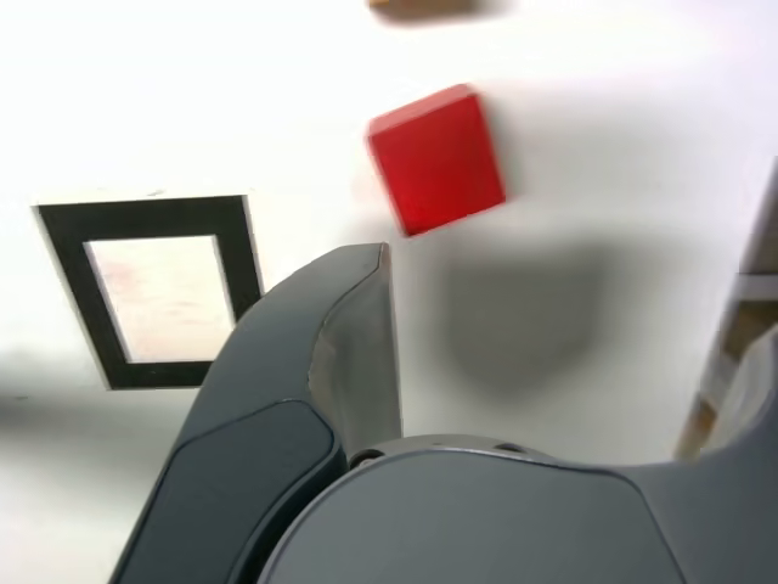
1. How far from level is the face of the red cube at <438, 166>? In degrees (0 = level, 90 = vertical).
3°
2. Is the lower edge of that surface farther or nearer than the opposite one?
farther
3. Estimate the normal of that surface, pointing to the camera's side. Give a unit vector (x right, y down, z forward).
x=0.03, y=0.44, z=-0.90
